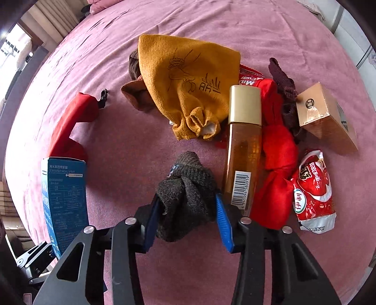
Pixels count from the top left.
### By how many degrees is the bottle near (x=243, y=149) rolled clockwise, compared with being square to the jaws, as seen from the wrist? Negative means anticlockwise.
5

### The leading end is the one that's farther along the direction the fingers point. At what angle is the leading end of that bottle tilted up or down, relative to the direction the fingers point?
up by 75 deg

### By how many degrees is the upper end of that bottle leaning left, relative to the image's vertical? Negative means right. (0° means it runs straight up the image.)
-4

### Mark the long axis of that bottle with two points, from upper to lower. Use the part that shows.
(x=244, y=85) and (x=235, y=214)

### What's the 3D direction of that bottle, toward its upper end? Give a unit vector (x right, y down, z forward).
[0.09, -0.99, 0.05]

